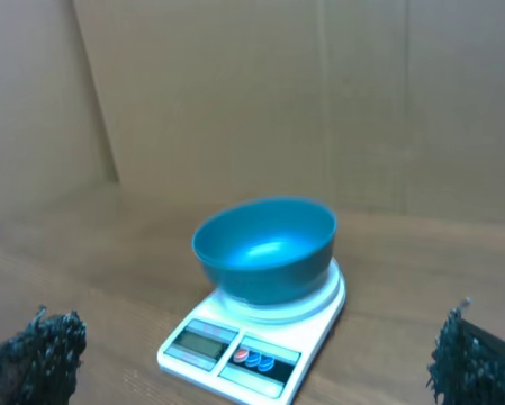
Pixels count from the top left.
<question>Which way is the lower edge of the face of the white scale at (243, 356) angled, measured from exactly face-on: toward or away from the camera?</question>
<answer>toward</answer>
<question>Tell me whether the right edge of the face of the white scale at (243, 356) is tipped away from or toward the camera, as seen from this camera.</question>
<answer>toward</answer>
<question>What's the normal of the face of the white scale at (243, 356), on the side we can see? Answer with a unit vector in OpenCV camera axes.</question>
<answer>[-0.20, -0.87, -0.45]</answer>
